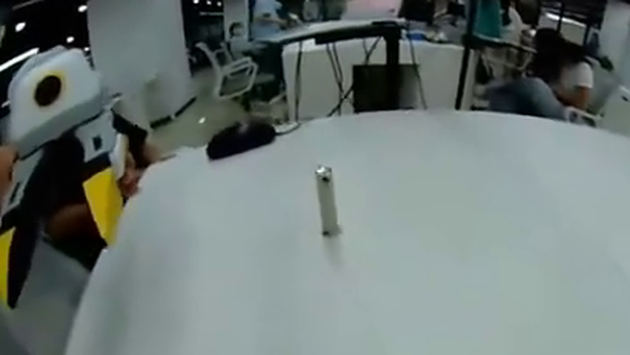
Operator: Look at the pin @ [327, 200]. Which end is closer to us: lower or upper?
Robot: the upper end
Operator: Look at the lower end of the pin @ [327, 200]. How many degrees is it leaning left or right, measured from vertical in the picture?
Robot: 7° right
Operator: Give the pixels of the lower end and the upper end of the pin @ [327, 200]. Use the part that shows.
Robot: [331, 236] and [323, 164]
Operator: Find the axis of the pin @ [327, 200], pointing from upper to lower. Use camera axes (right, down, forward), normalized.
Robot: x=0.12, y=0.86, z=0.50
